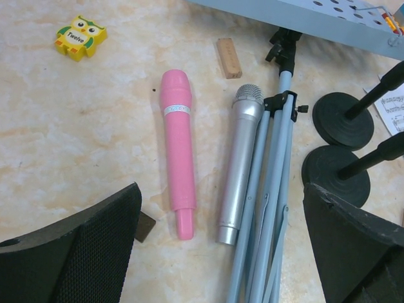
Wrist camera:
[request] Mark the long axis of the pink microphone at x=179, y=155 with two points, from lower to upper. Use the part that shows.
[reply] x=185, y=239 and x=173, y=69
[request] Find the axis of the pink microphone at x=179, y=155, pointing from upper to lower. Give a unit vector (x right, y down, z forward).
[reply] (0.09, 0.95, -0.31)
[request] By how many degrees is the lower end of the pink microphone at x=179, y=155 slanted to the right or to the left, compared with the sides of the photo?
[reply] right by 4 degrees
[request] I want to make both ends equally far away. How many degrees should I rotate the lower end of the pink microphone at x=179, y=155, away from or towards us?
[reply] turn it away from us by 19 degrees
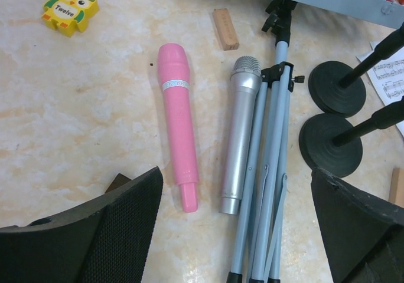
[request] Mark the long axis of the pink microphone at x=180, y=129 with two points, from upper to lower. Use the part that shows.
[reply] x=169, y=43 and x=191, y=212
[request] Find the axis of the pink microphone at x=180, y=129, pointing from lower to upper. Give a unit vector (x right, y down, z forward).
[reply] (-0.14, -0.97, 0.22)
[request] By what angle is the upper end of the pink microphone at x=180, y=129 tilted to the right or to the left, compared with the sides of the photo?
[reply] left by 7 degrees
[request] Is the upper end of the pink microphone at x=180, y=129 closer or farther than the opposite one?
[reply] farther
